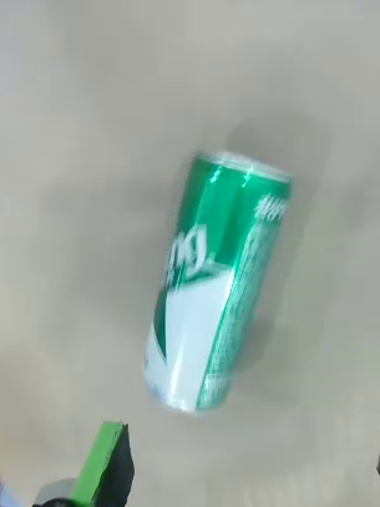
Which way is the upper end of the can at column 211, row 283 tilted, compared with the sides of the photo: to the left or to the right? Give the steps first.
Ends: upper column 243, row 156; lower column 181, row 410
Result: Right
